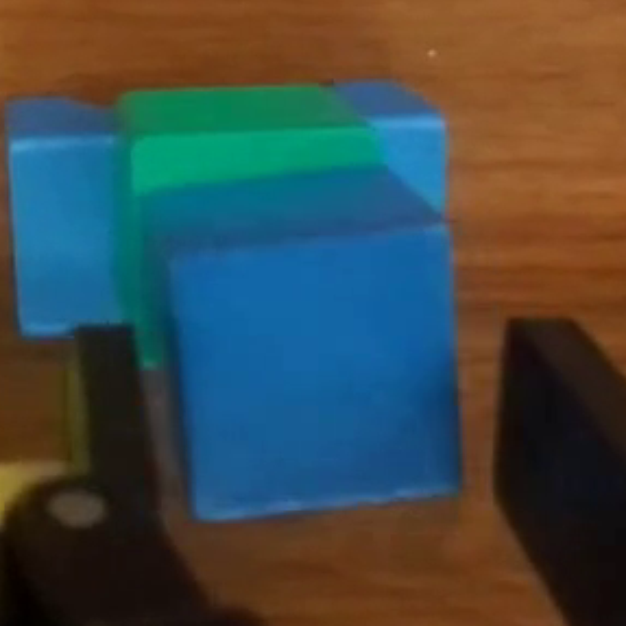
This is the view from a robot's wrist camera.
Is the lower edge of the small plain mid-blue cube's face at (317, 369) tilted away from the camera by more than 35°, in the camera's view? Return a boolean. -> False
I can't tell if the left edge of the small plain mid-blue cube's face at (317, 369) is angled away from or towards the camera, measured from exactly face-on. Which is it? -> Towards
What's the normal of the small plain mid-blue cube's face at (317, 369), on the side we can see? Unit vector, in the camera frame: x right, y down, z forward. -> x=0.21, y=0.20, z=-0.96
